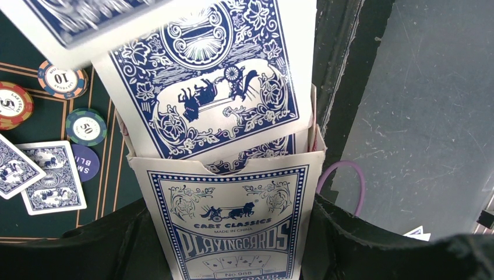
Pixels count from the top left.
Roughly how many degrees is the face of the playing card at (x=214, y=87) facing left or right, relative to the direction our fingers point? right by 13 degrees
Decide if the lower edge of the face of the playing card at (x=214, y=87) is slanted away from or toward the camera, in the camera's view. away
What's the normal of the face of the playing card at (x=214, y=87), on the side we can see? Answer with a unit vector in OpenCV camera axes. x=0.19, y=0.37, z=-0.91
